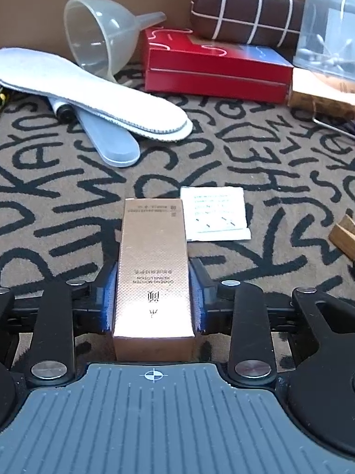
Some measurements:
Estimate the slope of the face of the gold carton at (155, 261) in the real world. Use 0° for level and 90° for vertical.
8 degrees
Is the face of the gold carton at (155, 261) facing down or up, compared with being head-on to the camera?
Up
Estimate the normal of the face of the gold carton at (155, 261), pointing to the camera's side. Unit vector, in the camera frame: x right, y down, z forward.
x=0.01, y=-0.71, z=-0.71
